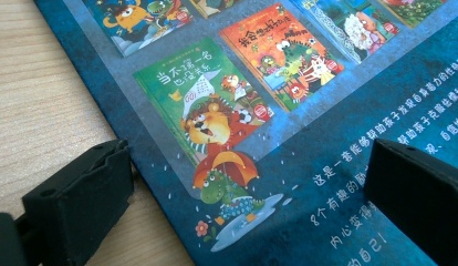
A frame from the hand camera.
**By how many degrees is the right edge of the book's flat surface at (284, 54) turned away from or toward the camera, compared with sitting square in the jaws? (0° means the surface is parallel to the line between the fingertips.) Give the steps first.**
Normal (right, down, forward): [0.11, -0.34, -0.94]
Line between the fingertips: [1.00, 0.00, 0.02]
Result: away by 5°

